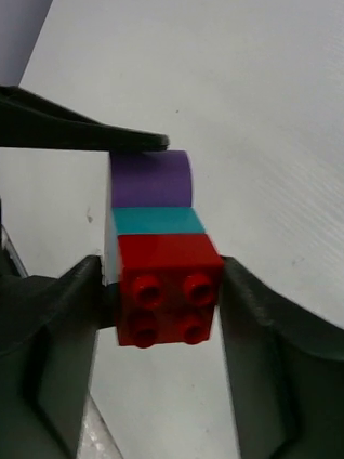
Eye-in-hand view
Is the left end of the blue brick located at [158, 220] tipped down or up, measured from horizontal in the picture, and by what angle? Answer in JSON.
{"direction": "down", "degrees": 1}
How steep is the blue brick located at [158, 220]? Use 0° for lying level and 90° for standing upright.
55°.
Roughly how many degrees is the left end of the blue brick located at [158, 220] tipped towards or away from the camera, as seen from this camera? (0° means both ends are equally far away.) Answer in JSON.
{"direction": "towards", "degrees": 11}
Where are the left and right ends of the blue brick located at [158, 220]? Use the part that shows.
[113, 221] and [203, 220]
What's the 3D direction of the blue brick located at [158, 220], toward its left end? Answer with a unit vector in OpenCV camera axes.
x=-0.98, y=0.03, z=-0.22
